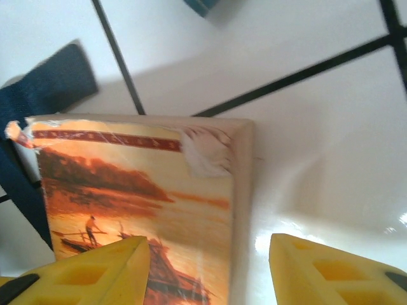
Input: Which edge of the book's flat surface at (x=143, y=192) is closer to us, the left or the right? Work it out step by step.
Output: Normal (right, down, forward): [-0.40, 0.26, -0.88]
Result: Right.
